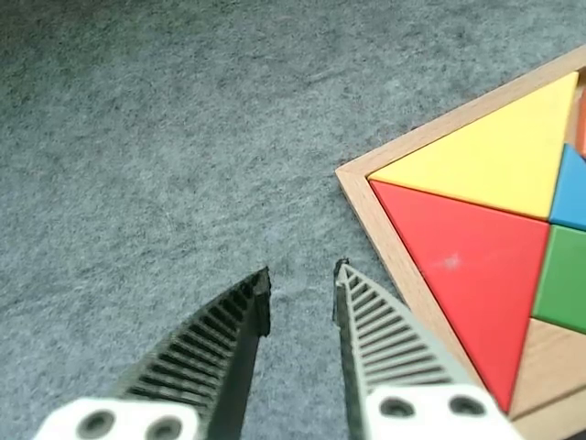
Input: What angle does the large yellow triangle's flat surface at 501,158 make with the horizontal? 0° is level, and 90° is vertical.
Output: 1°
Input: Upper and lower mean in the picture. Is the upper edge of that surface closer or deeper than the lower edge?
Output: Deeper
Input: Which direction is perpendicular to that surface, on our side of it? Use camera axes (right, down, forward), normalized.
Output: x=-0.25, y=-0.38, z=-0.89
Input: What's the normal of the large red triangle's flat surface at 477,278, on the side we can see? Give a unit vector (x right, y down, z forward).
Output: x=-0.26, y=-0.36, z=-0.90
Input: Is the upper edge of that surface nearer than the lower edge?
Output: No
